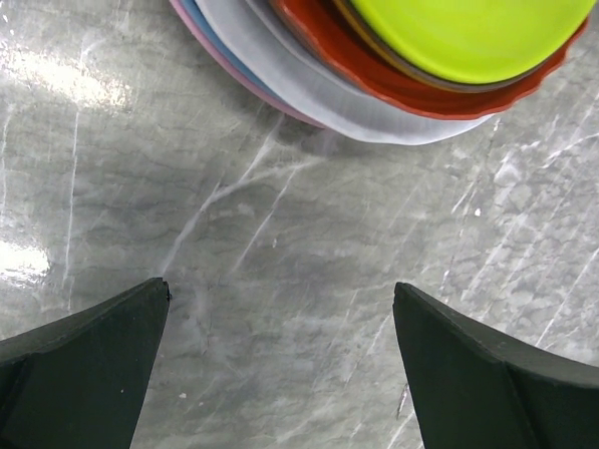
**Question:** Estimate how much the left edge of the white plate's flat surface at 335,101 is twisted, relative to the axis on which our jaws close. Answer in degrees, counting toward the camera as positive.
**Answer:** 25

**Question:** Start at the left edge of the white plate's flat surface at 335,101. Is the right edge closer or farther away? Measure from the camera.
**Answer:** Farther away

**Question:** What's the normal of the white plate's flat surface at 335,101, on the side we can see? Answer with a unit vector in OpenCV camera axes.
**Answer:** (0.42, 0.31, -0.86)

